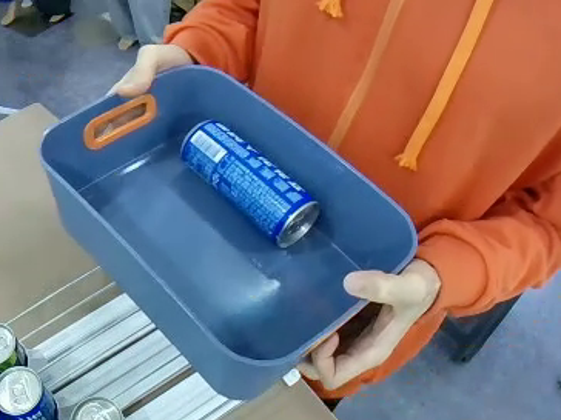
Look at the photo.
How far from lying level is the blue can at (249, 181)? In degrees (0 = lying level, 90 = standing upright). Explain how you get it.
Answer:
Ends: left (188, 134); right (309, 230)
Axis, right to left (right, down, forward): (-0.71, -0.60, 0.37)
Up: (0.16, -0.62, -0.77)
Result: 2°
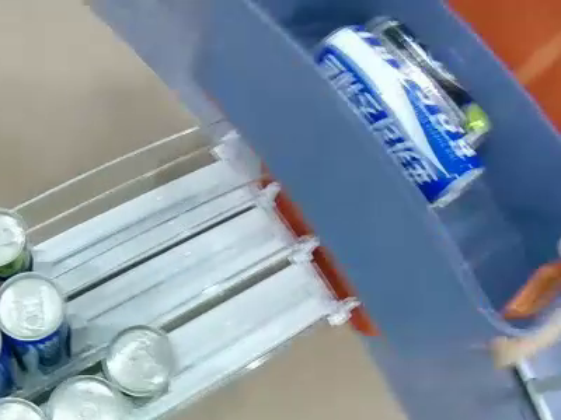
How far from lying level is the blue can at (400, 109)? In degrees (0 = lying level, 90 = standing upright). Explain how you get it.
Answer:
Ends: upper (329, 35); lower (463, 190)
Axis, lower to upper (right, down, forward): (-0.58, -0.78, 0.24)
Up: (0.34, -0.47, -0.81)
Result: 2°
